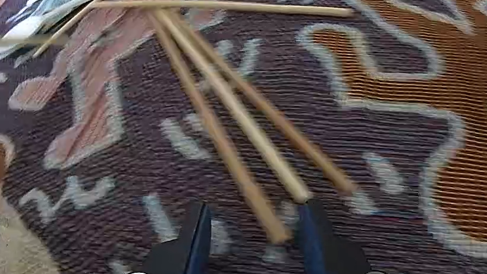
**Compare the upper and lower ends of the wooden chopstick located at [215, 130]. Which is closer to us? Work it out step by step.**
Ends: upper [151, 15]; lower [281, 243]
Axis, lower to upper (right, down, forward): [-0.42, -0.66, 0.61]
Result: lower

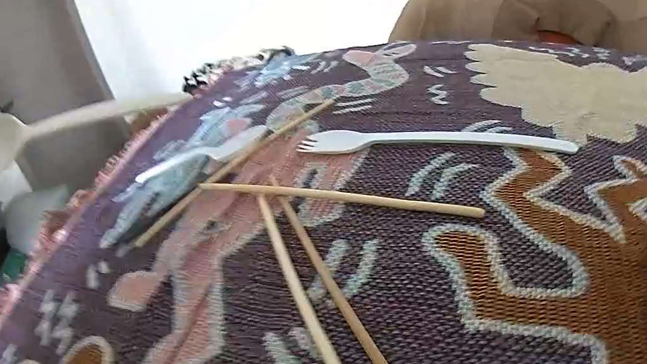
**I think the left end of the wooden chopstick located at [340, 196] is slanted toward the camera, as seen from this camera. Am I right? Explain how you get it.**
Ends: left [198, 186]; right [483, 215]
Axis, right to left (right, down, forward): [-0.80, -0.07, 0.60]
Result: no

